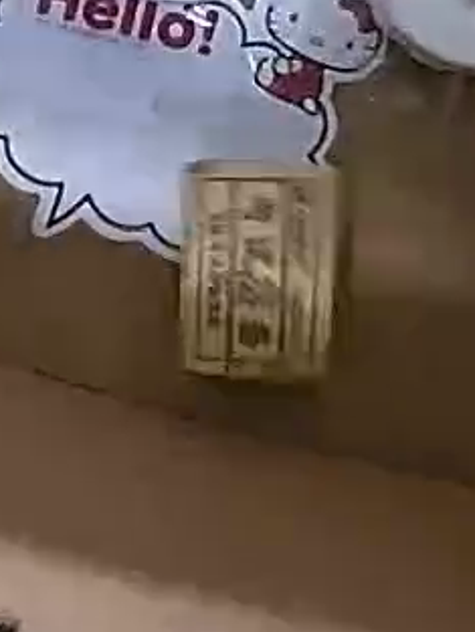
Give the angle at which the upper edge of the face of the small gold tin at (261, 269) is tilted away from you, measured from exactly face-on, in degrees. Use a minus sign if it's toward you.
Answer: -7
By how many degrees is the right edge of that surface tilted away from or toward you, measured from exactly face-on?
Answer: 1 degree away
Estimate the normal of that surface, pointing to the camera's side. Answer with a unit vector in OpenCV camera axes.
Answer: [0.00, 0.17, -0.99]
